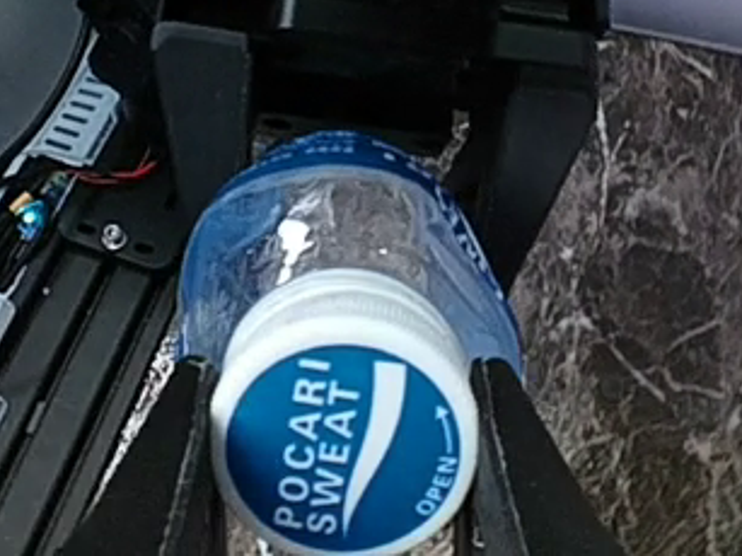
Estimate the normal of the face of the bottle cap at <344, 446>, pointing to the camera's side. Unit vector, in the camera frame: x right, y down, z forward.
(0.00, 0.28, -0.96)
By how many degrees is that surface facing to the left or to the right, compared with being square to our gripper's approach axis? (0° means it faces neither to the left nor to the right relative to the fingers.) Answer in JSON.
{"direction": "left", "degrees": 2}
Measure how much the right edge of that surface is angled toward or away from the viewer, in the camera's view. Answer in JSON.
{"direction": "toward", "degrees": 2}
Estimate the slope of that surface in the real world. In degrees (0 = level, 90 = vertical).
43 degrees.
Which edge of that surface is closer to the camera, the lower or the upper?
Upper.
